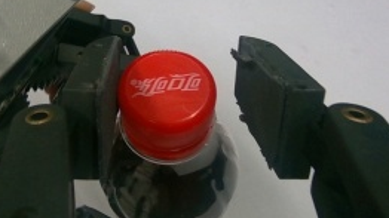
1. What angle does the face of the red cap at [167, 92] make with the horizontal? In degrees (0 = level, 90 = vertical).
6 degrees
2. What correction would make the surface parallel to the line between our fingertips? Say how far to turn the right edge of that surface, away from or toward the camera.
Turn it away from the camera by 3 degrees
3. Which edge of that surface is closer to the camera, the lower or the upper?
The lower edge
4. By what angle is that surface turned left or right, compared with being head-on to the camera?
0 degrees
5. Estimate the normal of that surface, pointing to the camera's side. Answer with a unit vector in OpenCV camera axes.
(0.07, -0.52, -0.85)
